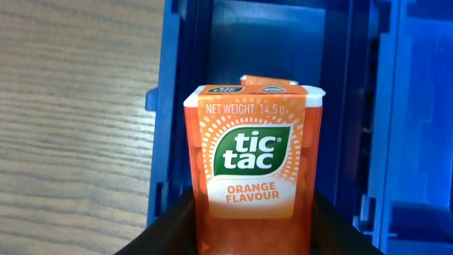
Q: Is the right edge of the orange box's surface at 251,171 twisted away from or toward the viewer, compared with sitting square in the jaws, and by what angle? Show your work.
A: Normal (right, down, forward): x=-0.09, y=0.27, z=-0.96
Line between the fingertips: x=0.99, y=0.04, z=-0.09
Result: 1° away
